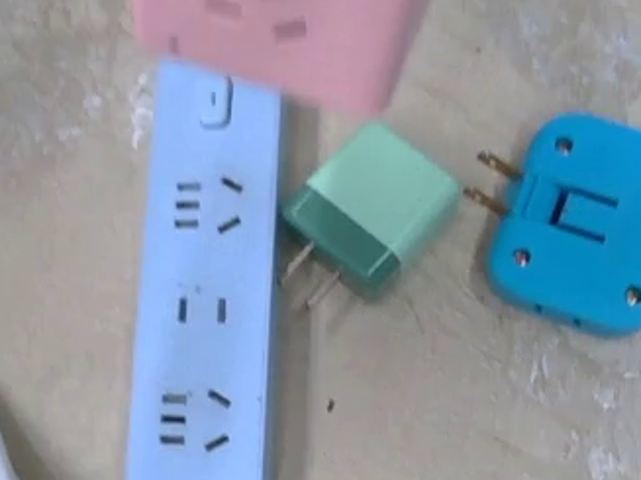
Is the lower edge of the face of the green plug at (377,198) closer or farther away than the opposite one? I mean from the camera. Closer.
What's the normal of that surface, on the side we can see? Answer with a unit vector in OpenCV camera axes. [-0.04, -0.33, -0.94]
